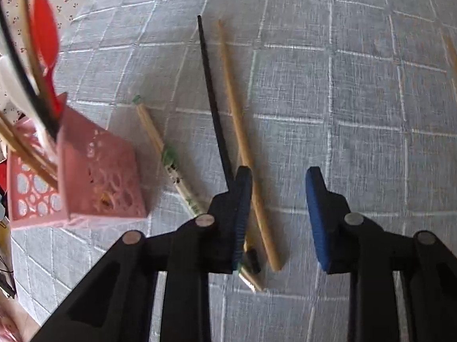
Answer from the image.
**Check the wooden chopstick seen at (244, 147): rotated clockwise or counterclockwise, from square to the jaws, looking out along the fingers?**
counterclockwise

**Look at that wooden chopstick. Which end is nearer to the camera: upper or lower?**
lower

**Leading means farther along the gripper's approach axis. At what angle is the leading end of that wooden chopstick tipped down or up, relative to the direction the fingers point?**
54° up

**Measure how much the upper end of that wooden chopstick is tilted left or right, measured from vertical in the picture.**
13° left

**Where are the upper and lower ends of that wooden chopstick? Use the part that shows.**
(218, 20) and (277, 271)

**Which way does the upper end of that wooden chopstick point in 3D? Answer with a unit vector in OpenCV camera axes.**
x=-0.21, y=-0.97, z=0.16

